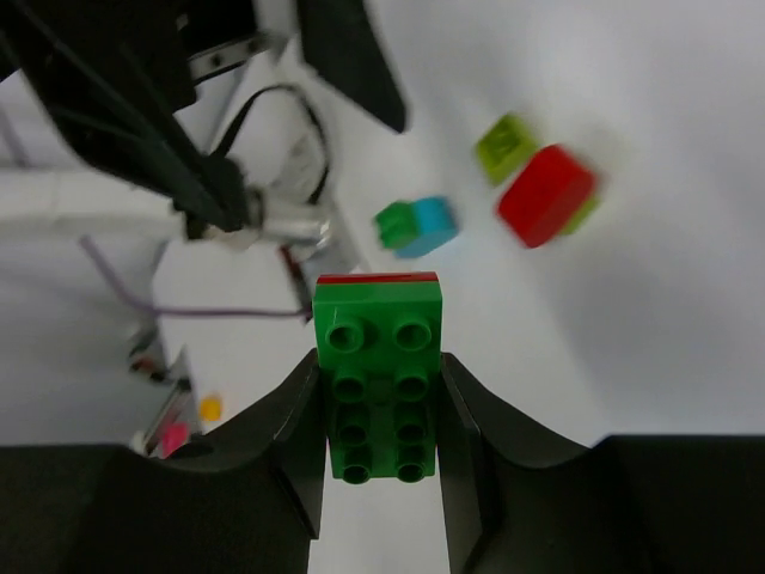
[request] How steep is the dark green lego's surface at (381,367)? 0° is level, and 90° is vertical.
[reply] 54°
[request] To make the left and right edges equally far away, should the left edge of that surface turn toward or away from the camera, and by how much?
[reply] turn it toward the camera by 1°
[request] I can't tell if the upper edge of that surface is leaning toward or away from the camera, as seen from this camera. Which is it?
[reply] toward
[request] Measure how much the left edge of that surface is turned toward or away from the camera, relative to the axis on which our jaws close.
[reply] away by 1°
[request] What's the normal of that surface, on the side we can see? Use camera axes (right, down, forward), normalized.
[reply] [-0.02, 0.46, -0.89]
